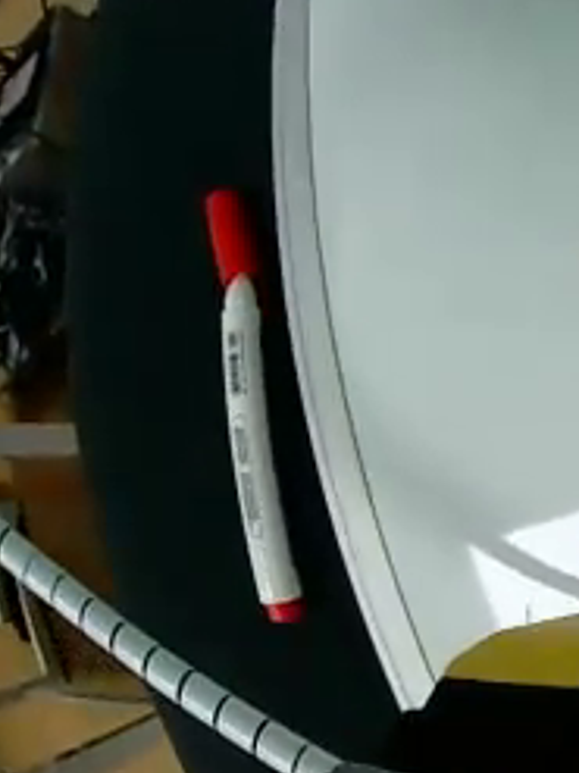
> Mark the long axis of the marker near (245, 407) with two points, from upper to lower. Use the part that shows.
(240, 188) and (286, 623)
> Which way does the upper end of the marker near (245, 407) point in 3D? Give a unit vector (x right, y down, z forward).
x=-0.10, y=-0.98, z=0.15
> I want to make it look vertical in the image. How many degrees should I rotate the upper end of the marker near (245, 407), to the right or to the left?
turn it 6 degrees right
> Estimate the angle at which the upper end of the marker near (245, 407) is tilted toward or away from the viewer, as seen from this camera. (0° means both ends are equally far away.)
8 degrees away
